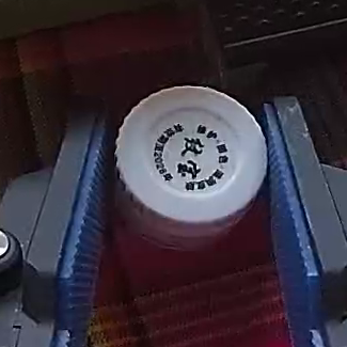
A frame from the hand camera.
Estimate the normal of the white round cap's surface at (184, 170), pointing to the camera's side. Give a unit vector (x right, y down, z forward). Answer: (0.04, -0.21, -0.98)
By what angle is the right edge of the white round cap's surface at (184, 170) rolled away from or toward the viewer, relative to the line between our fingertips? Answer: away from the viewer by 2 deg
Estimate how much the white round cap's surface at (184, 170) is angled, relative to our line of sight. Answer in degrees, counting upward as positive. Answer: 12
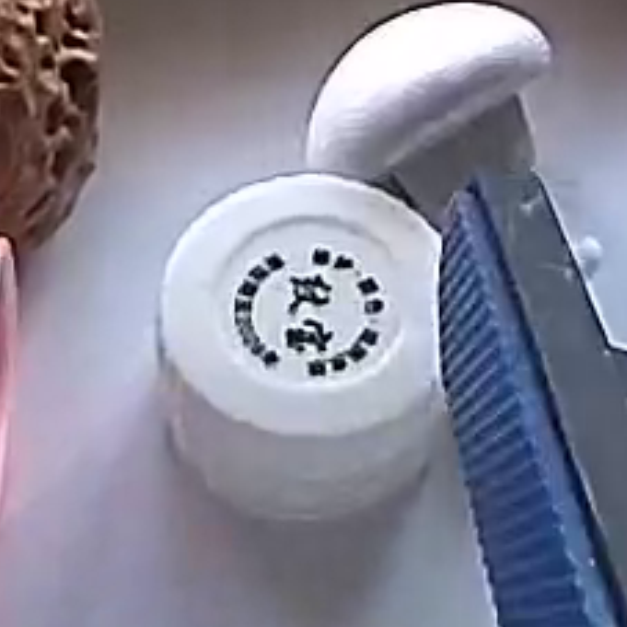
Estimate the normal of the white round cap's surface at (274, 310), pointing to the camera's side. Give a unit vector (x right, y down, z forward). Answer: (0.03, -0.44, -0.90)
